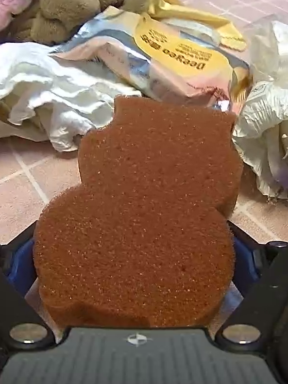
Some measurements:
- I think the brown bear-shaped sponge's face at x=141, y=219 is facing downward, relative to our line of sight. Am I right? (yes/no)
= No.
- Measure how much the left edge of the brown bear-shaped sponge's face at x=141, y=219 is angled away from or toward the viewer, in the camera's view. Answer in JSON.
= {"direction": "away", "degrees": 1}
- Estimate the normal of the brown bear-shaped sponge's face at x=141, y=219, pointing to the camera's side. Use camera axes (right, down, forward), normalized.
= [0.00, -0.61, -0.79]
